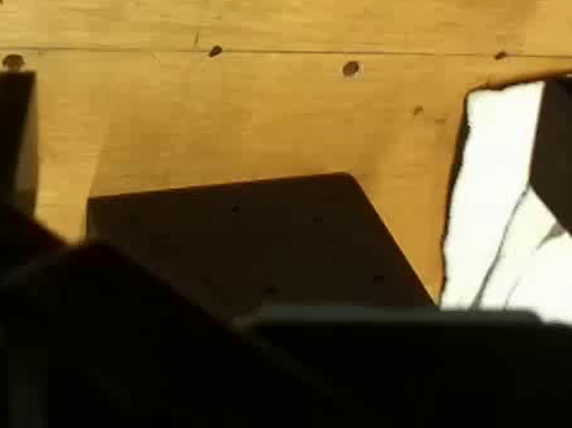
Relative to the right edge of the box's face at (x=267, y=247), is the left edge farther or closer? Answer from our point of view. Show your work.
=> Normal (right, down, forward): x=0.11, y=-0.79, z=-0.60
Result: Closer
